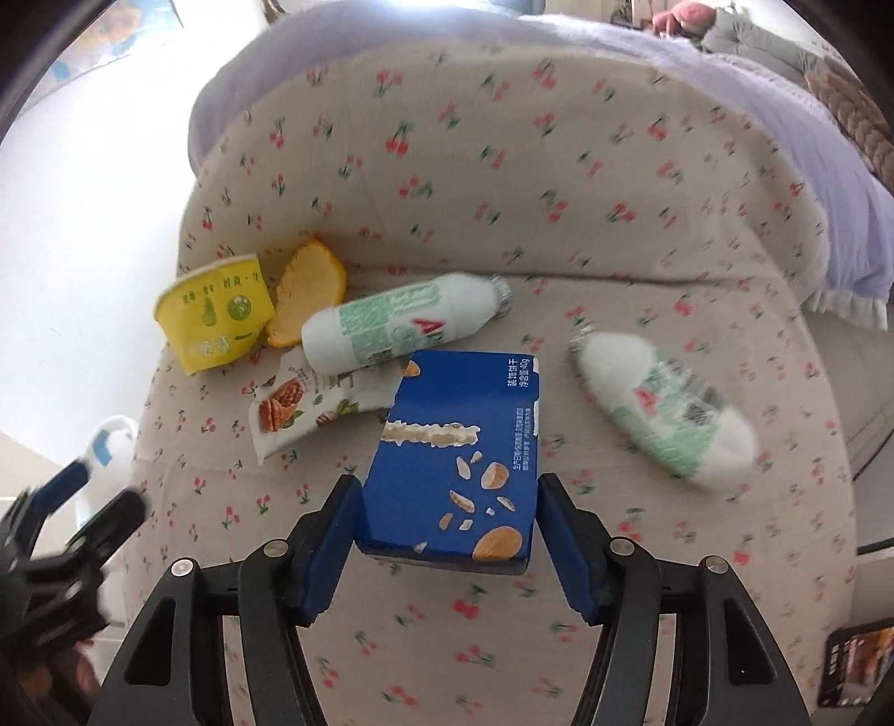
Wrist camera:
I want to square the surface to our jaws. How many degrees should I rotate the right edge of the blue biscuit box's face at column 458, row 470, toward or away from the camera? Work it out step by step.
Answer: Normal (right, down, forward): (-0.12, -0.73, -0.67)
Line between the fingertips: (1.00, 0.00, -0.01)
Result: Turn it away from the camera by 7 degrees
